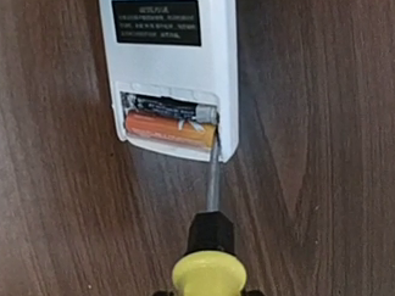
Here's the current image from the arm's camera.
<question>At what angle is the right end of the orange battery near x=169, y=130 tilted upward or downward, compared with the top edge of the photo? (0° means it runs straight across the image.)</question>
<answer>11° down</answer>
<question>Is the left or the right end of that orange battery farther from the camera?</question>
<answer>left</answer>
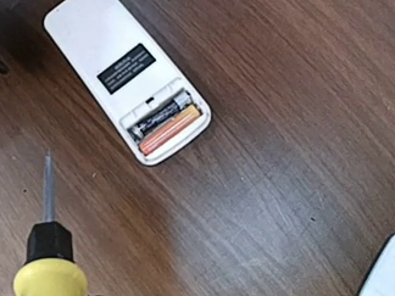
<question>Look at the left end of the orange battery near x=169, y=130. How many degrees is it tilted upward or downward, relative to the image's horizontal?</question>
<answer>36° down</answer>
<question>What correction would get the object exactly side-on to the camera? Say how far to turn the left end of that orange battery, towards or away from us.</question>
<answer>turn it 5° away from us</answer>
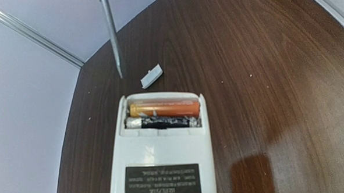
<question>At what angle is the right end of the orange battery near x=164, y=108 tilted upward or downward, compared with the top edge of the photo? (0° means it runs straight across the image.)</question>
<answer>0°</answer>
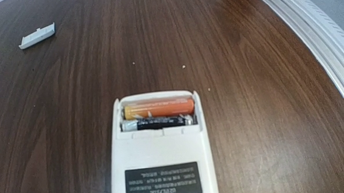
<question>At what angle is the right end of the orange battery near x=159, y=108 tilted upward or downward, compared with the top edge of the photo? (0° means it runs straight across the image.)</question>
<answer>6° up</answer>
